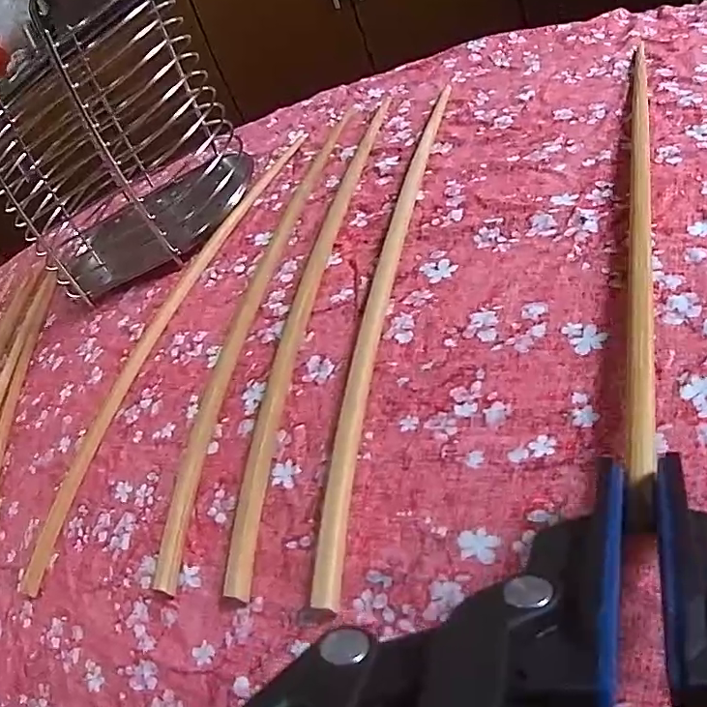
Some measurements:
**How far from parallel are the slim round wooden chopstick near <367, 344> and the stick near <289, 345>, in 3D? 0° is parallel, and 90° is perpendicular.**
1 degree

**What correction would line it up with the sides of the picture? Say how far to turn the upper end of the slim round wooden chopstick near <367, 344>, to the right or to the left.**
turn it 13 degrees left

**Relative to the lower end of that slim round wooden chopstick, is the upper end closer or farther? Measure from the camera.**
farther

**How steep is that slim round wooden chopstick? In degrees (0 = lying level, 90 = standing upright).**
1 degree

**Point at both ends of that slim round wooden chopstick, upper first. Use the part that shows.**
<445, 86> and <324, 610>

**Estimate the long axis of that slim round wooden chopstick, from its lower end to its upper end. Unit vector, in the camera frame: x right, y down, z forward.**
(0.20, -0.78, 0.59)

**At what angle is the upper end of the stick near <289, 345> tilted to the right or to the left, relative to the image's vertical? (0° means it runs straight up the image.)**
17 degrees right

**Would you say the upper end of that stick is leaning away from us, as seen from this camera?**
yes

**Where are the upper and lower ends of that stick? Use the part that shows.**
<386, 101> and <235, 600>

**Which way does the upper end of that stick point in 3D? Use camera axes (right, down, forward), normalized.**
(0.18, -0.77, 0.60)

